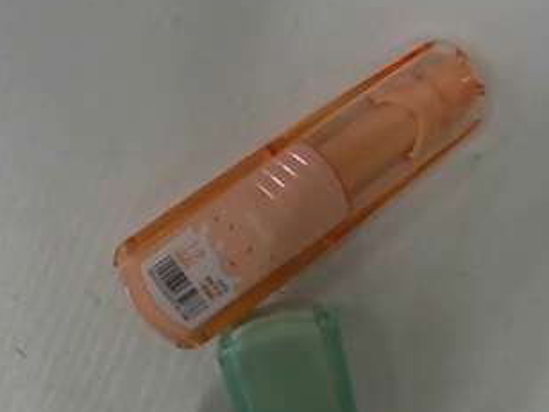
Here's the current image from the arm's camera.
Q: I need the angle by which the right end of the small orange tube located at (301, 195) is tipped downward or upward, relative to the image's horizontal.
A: 37° upward
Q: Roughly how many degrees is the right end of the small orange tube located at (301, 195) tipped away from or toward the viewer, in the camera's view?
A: 6° away from the viewer
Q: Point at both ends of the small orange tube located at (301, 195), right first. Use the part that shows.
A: (473, 67) and (141, 315)
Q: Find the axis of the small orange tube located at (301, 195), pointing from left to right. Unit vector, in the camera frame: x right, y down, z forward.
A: (0.81, -0.59, 0.06)
